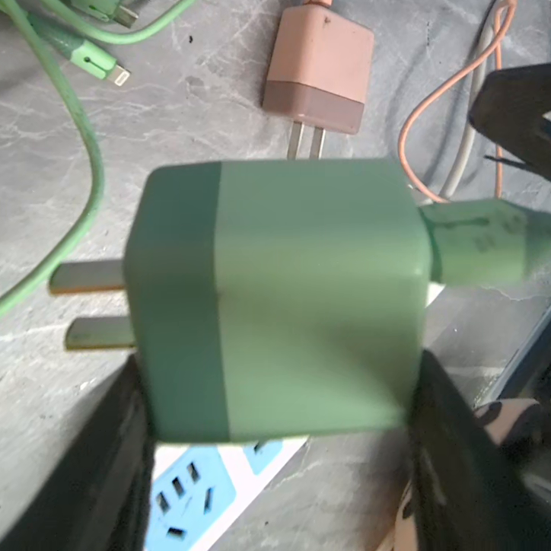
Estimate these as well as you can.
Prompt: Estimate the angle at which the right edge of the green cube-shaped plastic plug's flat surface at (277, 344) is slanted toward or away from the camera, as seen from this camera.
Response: 5° away

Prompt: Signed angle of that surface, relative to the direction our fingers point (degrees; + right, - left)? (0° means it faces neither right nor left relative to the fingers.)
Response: 3

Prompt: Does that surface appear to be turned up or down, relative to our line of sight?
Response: down

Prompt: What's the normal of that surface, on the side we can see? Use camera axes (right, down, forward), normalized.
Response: x=0.05, y=0.67, z=-0.74

